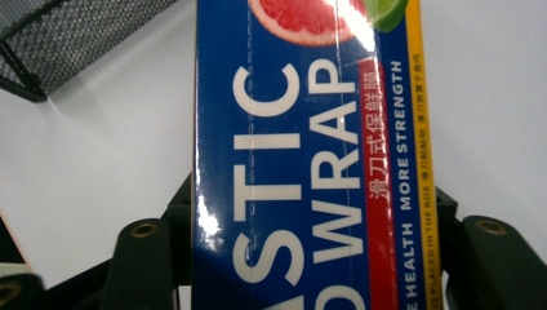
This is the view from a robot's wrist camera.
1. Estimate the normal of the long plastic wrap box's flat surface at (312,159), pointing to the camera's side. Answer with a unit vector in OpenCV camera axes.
[-0.02, -0.12, -0.99]
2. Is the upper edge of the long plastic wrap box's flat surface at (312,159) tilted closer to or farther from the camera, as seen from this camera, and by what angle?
farther by 6°
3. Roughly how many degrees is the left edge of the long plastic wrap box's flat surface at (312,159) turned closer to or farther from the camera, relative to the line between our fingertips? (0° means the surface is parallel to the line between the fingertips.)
farther by 2°
